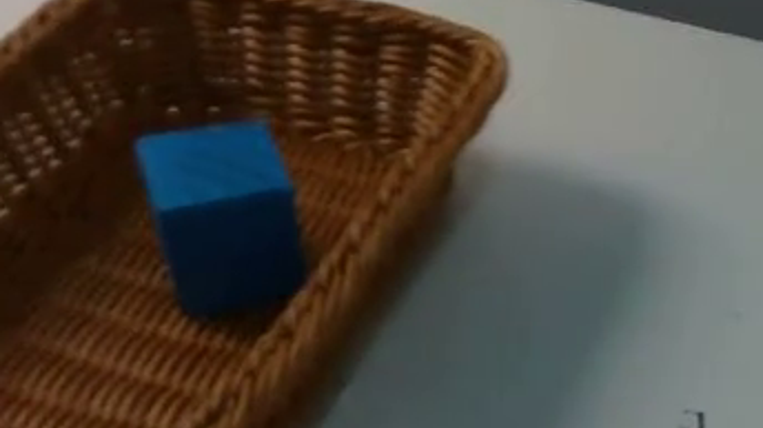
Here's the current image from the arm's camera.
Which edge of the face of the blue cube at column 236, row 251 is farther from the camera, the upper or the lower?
Lower.

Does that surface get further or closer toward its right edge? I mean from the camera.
Further.

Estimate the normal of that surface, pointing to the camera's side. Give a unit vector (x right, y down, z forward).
[0.28, 0.57, -0.77]

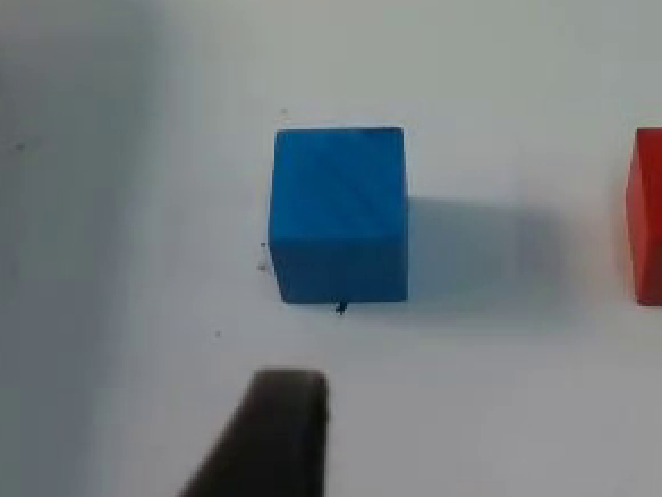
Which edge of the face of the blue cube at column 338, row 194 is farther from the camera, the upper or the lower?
Upper.

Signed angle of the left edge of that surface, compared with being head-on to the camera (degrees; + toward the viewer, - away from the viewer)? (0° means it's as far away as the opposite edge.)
-6

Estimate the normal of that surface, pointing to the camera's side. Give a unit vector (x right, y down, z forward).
[-0.09, -0.51, -0.85]

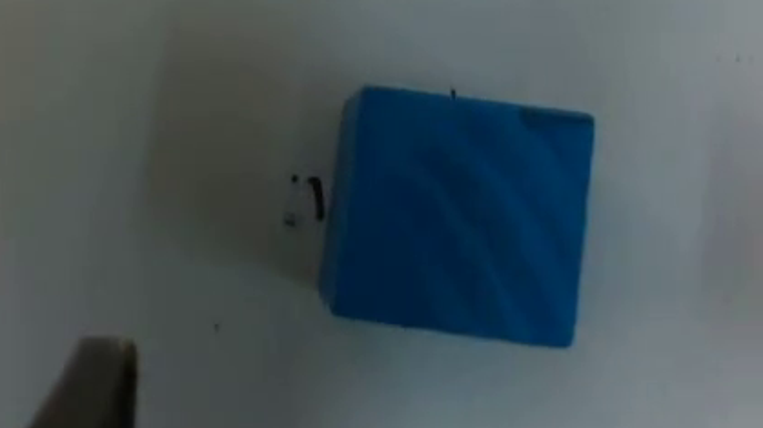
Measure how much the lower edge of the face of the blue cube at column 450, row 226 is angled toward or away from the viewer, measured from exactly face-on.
2 degrees toward.

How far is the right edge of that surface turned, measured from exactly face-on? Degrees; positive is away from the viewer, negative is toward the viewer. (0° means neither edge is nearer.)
7

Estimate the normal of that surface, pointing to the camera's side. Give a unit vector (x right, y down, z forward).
[0.07, -0.05, -1.00]

